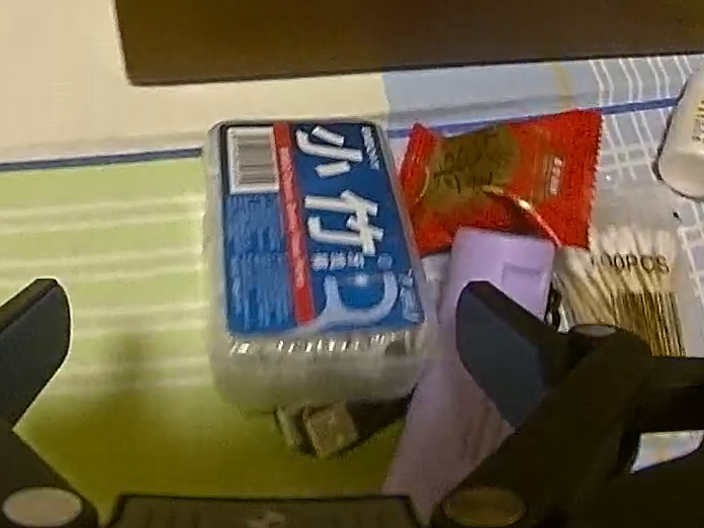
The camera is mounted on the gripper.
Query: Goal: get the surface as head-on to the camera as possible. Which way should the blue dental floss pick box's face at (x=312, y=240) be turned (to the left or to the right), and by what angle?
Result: turn it left by 6°
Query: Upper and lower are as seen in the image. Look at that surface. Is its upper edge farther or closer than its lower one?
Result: farther
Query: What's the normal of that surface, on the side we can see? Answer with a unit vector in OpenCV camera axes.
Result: [0.12, -0.59, -0.80]
